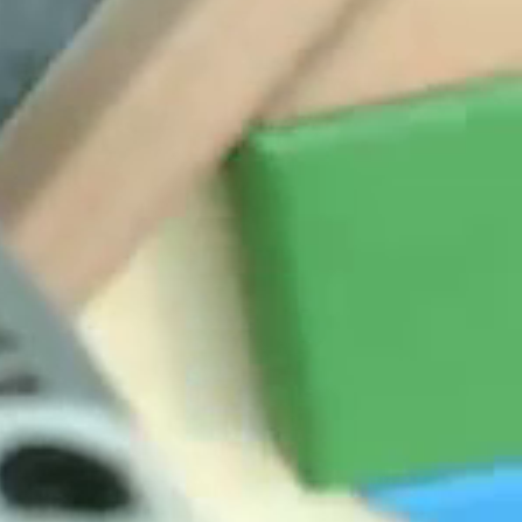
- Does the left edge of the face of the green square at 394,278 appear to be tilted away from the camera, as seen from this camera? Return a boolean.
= False
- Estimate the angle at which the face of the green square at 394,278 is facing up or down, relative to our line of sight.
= Down by 39°
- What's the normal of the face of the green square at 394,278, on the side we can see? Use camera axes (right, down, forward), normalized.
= (0.30, 0.59, -0.75)
